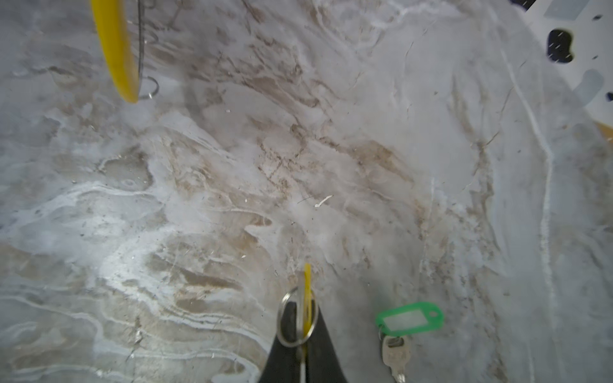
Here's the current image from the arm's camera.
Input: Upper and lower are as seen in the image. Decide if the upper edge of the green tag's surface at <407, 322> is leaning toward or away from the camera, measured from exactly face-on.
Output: Toward
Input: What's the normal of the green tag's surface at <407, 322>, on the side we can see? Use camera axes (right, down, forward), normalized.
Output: [-0.31, 0.35, -0.88]
